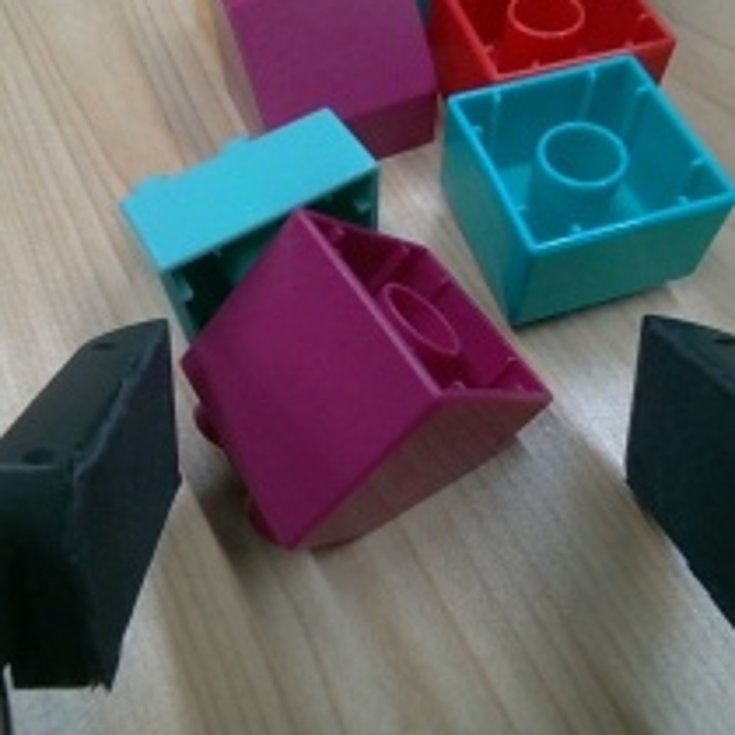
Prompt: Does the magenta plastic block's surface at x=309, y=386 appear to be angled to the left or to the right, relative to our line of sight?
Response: To the left

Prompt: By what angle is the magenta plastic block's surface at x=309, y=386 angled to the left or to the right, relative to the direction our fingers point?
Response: To the left by 39 degrees

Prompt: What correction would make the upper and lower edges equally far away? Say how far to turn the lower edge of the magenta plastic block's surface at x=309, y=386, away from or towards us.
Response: Turn it towards us by 2 degrees

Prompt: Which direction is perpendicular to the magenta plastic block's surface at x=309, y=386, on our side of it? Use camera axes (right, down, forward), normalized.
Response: [-0.56, 0.01, -0.83]

